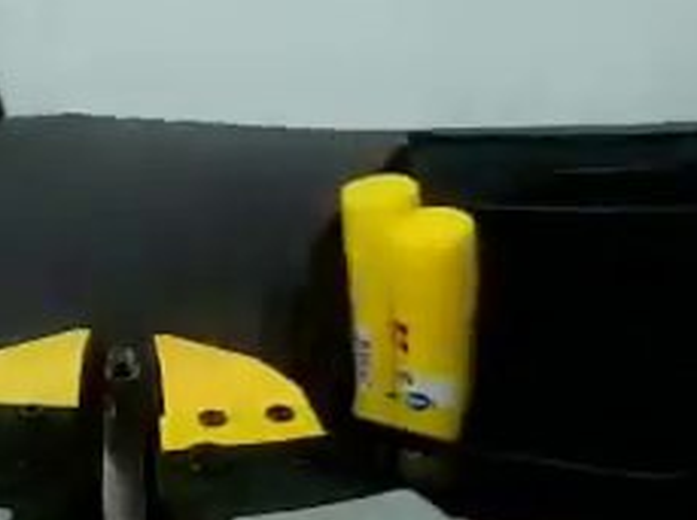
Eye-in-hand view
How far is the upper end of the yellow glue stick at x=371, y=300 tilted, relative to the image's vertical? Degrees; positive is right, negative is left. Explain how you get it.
Ends: upper x=362, y=175; lower x=373, y=424
Result: -2
